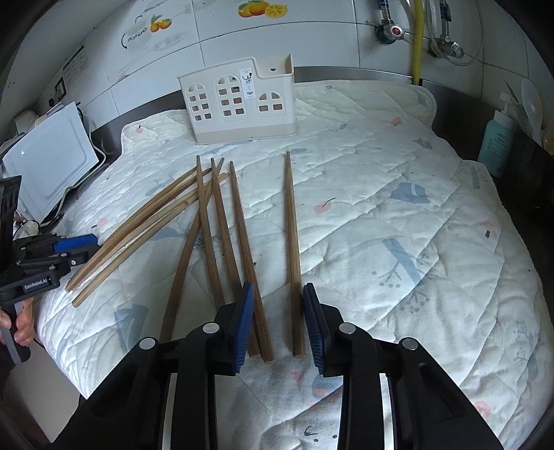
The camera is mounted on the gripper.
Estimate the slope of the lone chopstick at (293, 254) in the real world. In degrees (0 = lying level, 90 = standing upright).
0°
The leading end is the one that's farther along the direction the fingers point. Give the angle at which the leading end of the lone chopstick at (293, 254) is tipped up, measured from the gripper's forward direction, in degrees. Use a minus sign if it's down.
32
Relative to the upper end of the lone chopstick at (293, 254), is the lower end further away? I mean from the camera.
no
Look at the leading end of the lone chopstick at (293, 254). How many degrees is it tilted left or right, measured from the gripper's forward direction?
0°
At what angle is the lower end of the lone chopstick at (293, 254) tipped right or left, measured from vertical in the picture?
right by 4°
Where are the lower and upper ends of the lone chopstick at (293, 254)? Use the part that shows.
(298, 356) and (285, 151)
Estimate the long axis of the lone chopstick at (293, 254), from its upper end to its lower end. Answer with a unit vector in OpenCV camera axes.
[0.00, 0.69, -0.72]
